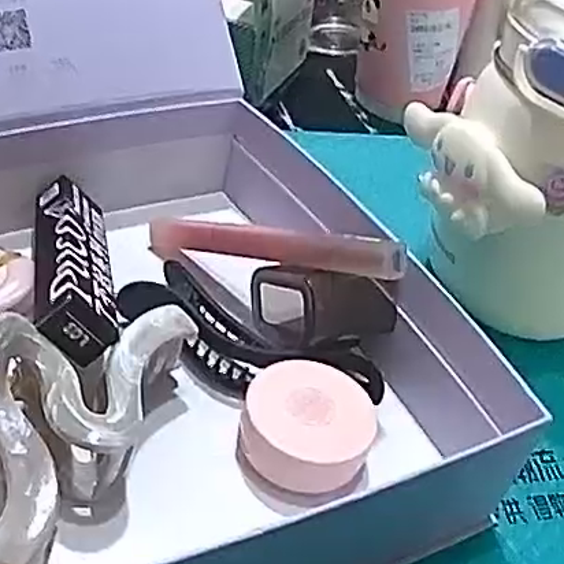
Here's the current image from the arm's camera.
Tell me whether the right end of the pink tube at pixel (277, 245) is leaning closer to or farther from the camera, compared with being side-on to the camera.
Closer.
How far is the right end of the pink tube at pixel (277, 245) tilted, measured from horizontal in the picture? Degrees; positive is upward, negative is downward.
-7
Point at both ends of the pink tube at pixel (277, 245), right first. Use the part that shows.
(405, 263) and (149, 231)
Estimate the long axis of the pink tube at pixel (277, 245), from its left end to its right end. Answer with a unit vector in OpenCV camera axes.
(0.79, 0.12, -0.61)
